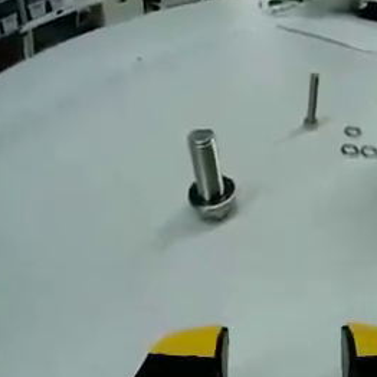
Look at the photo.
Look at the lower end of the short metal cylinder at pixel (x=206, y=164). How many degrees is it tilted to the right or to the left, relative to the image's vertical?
11° right

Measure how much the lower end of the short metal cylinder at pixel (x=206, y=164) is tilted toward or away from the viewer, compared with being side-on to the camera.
36° away

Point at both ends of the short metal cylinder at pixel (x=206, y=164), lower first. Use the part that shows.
(x=213, y=200) and (x=199, y=129)

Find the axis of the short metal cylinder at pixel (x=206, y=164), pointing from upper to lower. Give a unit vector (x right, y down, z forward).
[0.21, 0.75, 0.63]

